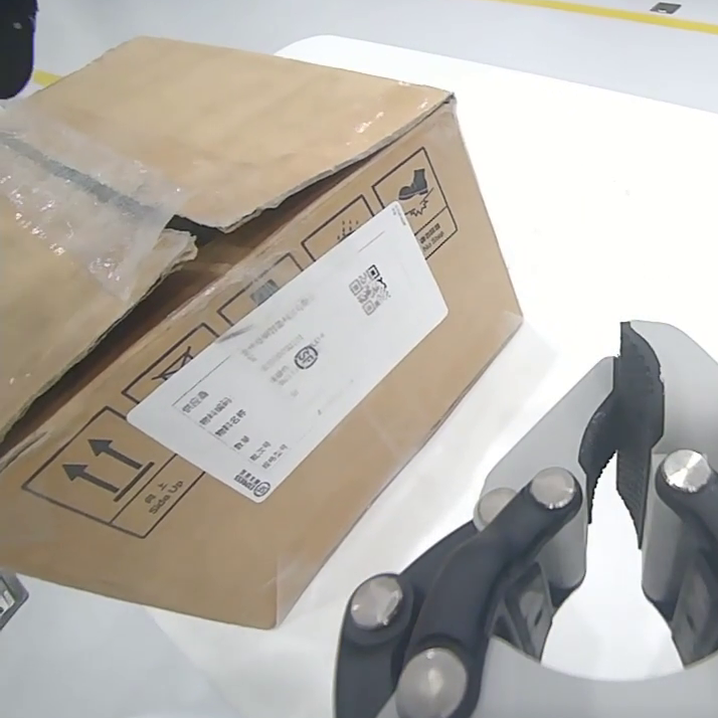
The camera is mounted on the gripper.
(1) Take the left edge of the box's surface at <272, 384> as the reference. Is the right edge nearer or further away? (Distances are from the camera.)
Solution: further away
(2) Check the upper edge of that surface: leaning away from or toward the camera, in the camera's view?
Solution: toward
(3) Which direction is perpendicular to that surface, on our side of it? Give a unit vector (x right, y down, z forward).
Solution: (0.60, 0.36, -0.71)
